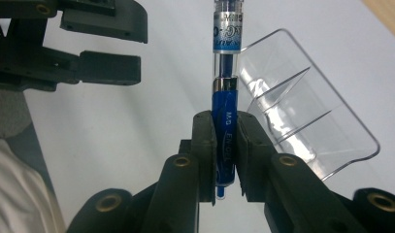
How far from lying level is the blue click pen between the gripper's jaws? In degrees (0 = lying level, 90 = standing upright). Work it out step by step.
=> Ends: upper (226, 0); lower (224, 198)
Axis, lower to upper (right, down, forward): [-0.02, -0.97, -0.25]
Up: [-0.09, -0.24, -0.97]
Result: 28°
